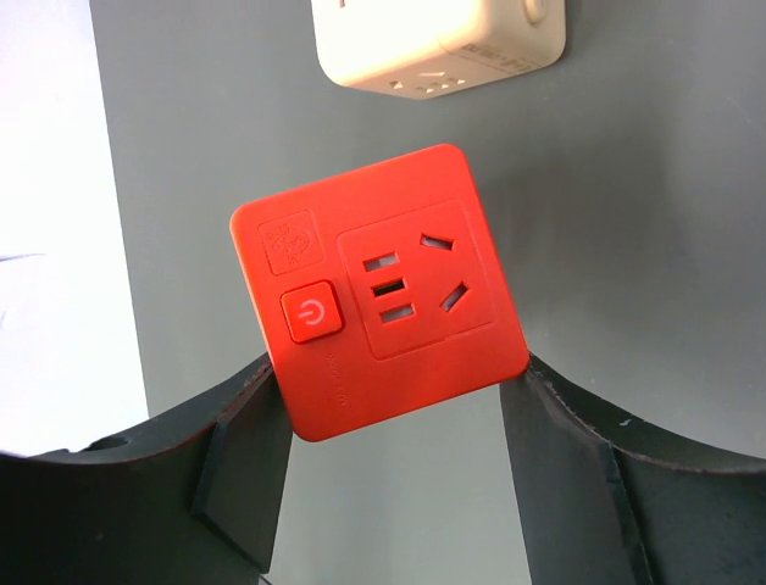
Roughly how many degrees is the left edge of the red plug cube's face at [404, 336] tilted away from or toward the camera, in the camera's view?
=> Toward by 3°.
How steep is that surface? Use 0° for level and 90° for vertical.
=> 43°.
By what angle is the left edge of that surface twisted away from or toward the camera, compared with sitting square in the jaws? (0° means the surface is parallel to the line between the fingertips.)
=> Toward by 3°.
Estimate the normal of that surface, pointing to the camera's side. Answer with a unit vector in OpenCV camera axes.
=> (0.00, -0.02, -1.00)
